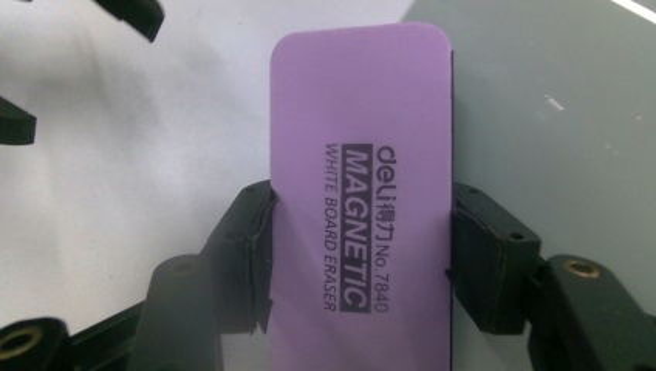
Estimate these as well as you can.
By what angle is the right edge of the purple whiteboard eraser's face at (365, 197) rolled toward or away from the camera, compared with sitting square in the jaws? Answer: 12° toward the camera
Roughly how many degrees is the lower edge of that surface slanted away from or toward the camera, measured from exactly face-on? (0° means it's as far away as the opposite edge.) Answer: 0°
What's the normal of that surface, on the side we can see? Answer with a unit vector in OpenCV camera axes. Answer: (-0.20, -0.04, -0.98)
